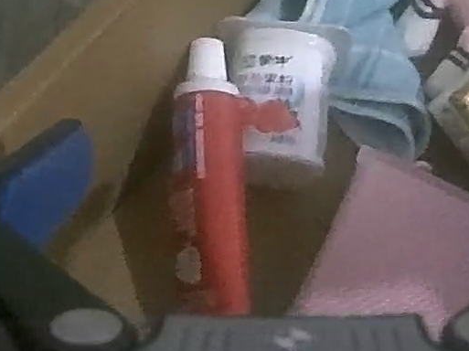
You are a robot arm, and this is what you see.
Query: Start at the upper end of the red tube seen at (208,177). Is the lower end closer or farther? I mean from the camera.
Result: Closer.
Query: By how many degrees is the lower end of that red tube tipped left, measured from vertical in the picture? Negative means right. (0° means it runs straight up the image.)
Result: -1
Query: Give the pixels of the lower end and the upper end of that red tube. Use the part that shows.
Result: (211,315) and (207,38)
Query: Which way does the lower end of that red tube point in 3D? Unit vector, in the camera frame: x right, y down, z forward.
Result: [0.02, 0.98, -0.19]
